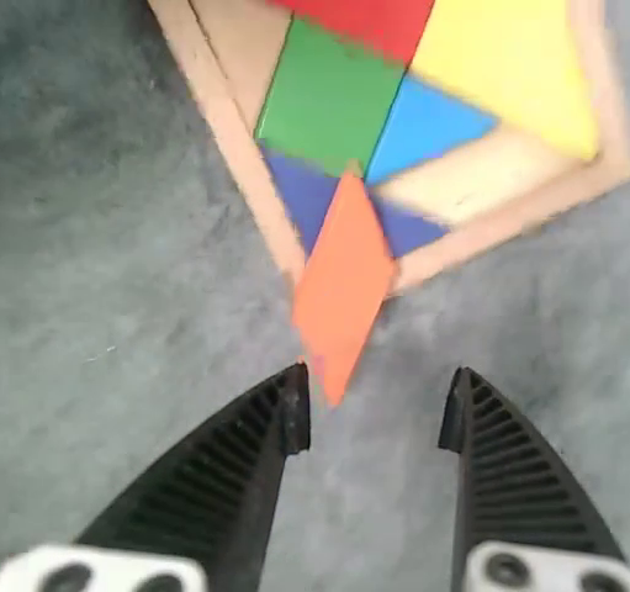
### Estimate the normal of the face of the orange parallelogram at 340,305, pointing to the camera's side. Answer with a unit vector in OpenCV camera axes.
[0.04, 0.27, -0.96]

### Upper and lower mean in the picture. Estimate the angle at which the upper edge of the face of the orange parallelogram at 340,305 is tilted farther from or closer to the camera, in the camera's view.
Closer to the camera by 17°.

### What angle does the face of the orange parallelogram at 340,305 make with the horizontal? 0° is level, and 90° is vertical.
4°.

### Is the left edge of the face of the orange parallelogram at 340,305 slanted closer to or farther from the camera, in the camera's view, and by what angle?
Closer to the camera by 5°.

